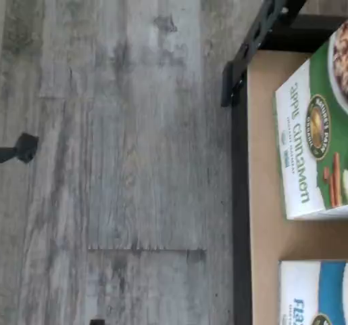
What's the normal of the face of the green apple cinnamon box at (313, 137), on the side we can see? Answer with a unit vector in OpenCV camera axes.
(-0.99, 0.00, -0.15)
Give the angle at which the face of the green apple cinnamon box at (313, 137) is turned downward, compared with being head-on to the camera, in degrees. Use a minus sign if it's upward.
-2
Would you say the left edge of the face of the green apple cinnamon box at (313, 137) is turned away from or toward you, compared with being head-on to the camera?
away
